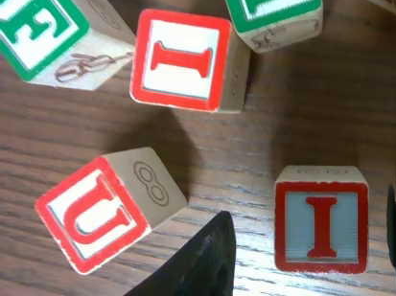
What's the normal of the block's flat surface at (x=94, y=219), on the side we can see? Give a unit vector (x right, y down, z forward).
(-0.37, 0.09, -0.93)
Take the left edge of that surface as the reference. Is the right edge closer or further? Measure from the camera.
Closer
